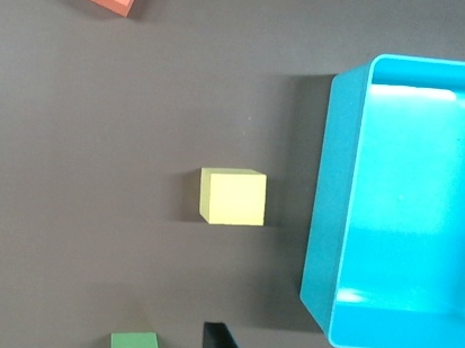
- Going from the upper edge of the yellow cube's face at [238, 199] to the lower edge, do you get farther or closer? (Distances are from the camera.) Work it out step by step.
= Normal (right, down, forward): (0.23, 0.11, -0.97)
Result: Farther
